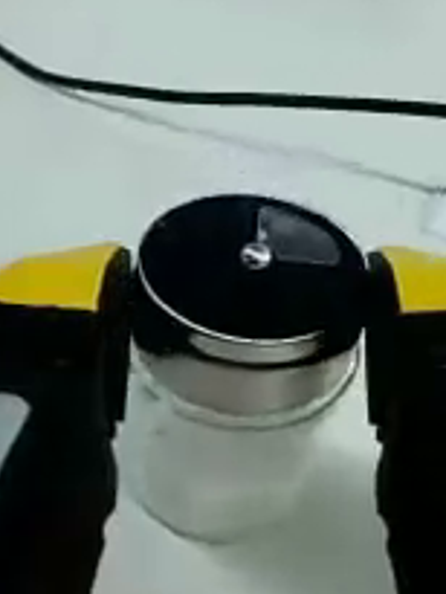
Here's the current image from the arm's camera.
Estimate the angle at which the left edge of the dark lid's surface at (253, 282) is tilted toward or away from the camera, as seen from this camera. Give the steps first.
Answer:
Normal (right, down, forward): (0.07, -0.64, -0.77)
Result: toward by 7 degrees
